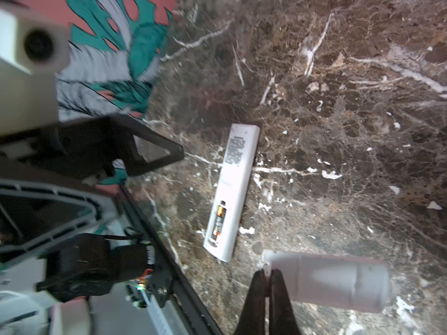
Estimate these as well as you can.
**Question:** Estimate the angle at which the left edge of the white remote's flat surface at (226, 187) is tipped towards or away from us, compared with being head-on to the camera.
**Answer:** 49 degrees away

